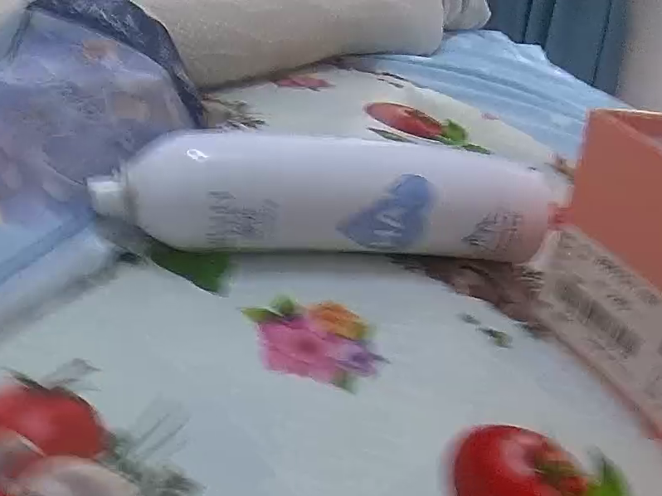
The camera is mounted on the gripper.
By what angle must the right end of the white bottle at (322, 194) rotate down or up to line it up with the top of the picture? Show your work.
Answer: Ends: right (550, 223); left (89, 196)
Result: Turn it 3 degrees up.
